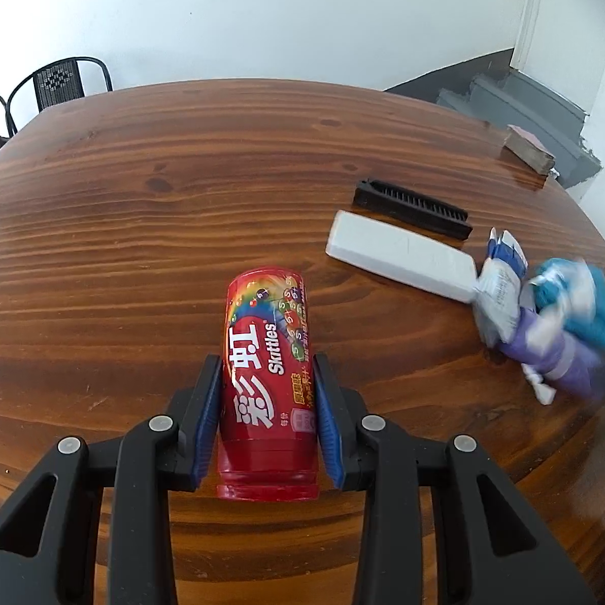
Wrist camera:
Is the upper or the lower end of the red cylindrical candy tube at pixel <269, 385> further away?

the upper end

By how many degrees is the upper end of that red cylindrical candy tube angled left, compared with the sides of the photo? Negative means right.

2

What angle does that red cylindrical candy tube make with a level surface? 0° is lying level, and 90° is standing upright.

4°

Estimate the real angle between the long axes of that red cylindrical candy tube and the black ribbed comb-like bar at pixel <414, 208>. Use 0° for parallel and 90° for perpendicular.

68°

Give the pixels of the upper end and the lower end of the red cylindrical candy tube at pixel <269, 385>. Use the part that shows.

<265, 267> and <272, 502>

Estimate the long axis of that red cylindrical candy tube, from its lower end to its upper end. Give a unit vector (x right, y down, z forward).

x=-0.09, y=-0.86, z=0.51

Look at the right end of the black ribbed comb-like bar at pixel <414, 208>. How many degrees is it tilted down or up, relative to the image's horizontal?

20° down

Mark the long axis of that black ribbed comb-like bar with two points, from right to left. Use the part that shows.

<471, 231> and <355, 188>

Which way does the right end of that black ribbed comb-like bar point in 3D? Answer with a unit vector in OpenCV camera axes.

x=0.95, y=0.31, z=-0.05

